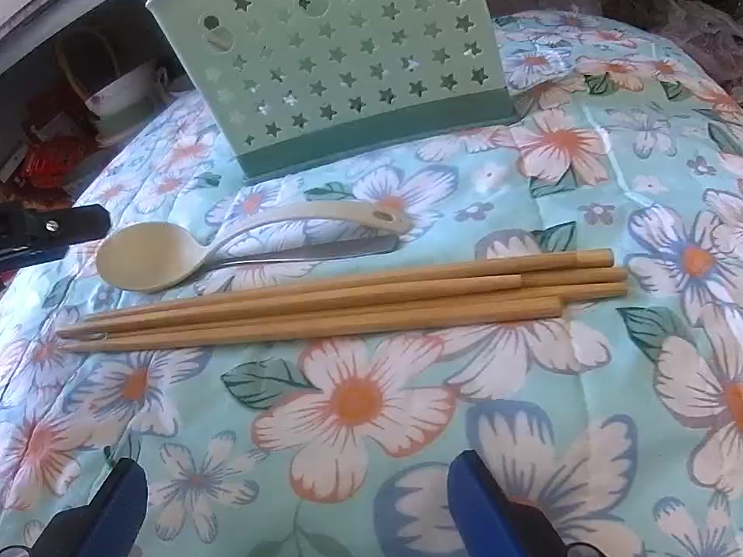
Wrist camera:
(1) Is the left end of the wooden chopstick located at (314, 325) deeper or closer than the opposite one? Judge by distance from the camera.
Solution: Deeper.
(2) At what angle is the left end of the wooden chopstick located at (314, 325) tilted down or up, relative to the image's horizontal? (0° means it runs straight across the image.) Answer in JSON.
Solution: {"direction": "down", "degrees": 5}
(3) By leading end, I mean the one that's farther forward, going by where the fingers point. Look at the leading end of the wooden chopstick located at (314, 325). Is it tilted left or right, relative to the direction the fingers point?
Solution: Left.
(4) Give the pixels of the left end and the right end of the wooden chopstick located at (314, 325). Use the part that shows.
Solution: (65, 349) and (562, 304)
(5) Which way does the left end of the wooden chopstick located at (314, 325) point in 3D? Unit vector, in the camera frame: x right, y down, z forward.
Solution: x=-0.96, y=0.11, z=0.24
